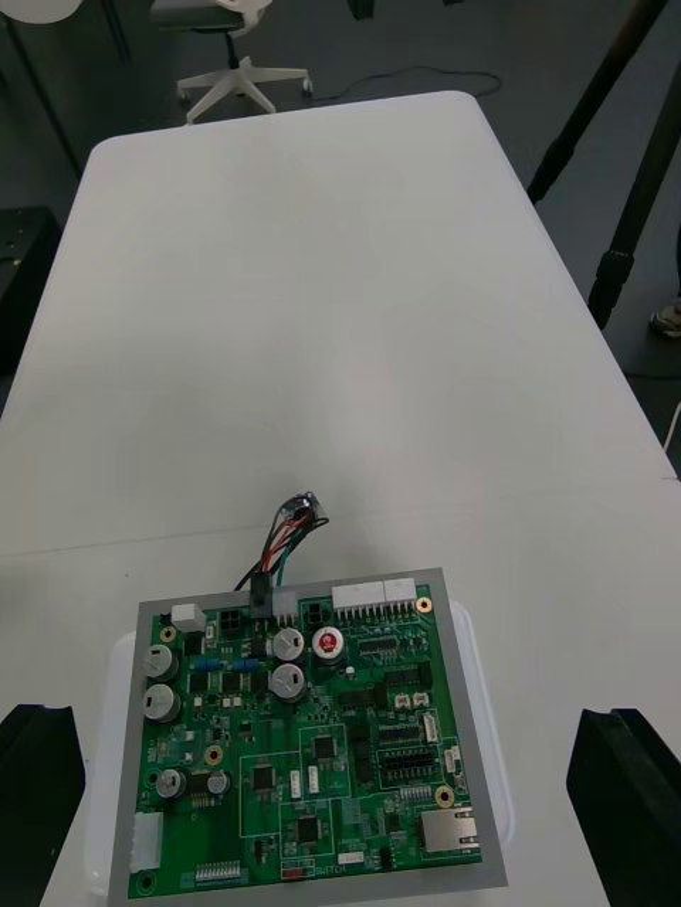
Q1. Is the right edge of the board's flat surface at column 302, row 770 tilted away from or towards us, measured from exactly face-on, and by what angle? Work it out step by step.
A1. Normal (right, down, forward): x=-0.08, y=-0.55, z=-0.83
Result: 8° towards us

